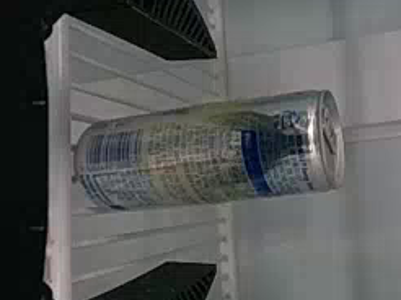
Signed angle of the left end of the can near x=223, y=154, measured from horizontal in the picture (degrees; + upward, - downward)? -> -8
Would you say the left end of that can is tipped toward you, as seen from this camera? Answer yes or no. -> No
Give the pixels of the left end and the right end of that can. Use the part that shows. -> x=75, y=175 and x=342, y=137
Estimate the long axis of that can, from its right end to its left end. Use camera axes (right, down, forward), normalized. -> x=-0.85, y=0.14, z=0.51
